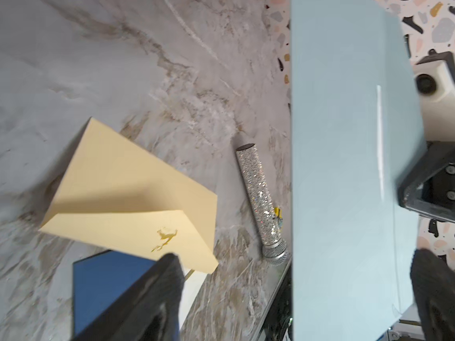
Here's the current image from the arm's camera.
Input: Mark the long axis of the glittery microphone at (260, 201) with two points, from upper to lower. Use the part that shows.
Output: (244, 145) and (279, 264)
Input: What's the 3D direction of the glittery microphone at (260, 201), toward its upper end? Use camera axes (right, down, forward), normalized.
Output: (-0.32, -0.92, -0.24)
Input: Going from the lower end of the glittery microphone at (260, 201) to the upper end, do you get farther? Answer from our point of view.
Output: No.
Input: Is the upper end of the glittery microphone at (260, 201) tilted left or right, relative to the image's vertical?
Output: Left.
